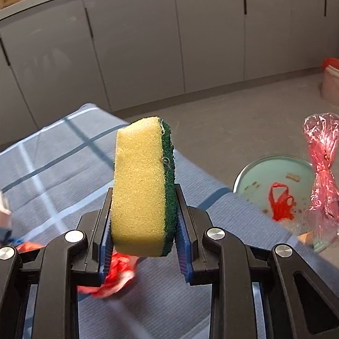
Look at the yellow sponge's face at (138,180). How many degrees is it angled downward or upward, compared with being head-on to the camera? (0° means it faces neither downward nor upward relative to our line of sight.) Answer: Up by 28°
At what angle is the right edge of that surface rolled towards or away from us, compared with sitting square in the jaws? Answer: Towards by 8°
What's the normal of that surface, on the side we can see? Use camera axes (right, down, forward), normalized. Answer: x=-0.03, y=-0.50, z=-0.86
